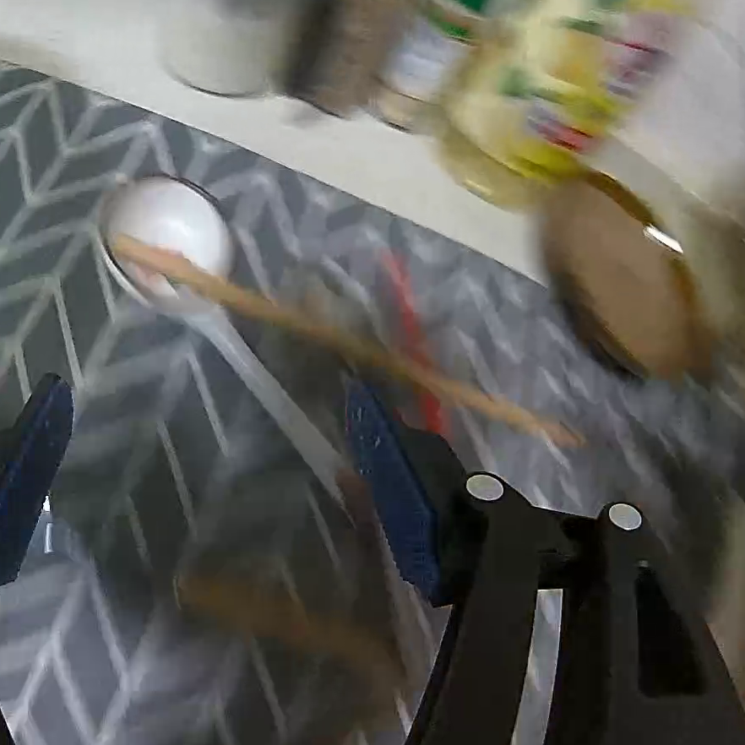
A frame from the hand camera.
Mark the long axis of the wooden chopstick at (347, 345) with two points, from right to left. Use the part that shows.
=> (582, 443) and (111, 240)
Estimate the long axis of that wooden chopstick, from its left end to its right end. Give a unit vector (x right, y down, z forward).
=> [0.87, 0.37, 0.32]
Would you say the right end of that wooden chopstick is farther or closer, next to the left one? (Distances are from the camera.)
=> farther
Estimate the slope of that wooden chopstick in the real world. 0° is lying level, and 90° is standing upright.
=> 0°
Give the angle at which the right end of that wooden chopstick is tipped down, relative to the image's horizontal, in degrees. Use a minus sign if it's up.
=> 23
